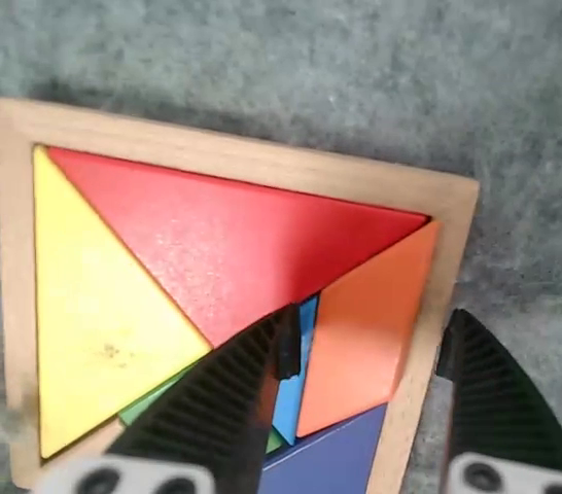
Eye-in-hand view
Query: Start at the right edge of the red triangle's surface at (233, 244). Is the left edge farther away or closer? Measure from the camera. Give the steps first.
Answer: Normal (right, down, forward): [-0.19, 0.30, -0.94]
Result: farther away
